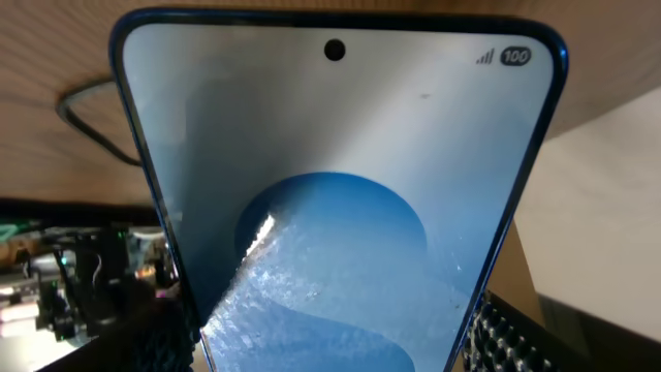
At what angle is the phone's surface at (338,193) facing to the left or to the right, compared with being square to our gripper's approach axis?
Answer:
2° left
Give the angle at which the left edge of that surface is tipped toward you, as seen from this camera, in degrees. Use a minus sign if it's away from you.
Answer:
-1
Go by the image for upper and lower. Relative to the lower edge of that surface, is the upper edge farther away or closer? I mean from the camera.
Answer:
closer
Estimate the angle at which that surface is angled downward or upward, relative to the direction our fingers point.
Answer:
3° down
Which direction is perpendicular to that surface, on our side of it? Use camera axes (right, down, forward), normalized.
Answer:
x=-0.04, y=0.48, z=-0.87
